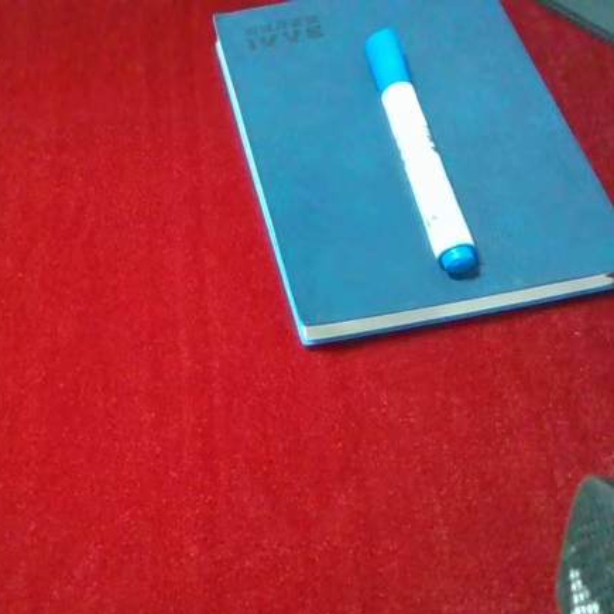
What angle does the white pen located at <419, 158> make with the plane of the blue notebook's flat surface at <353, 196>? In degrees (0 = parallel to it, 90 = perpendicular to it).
1°

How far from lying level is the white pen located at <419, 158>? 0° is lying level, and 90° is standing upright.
0°

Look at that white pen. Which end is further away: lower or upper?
Upper

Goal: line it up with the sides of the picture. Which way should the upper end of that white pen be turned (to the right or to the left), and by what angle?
Turn it right by 20°

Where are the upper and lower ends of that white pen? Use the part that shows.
<374, 33> and <464, 278>

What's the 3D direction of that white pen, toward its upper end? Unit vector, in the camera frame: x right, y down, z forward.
[-0.22, -0.84, 0.49]

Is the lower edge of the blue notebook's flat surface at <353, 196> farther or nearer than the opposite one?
Nearer

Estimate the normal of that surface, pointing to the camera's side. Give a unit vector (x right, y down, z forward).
[0.07, -0.50, -0.86]

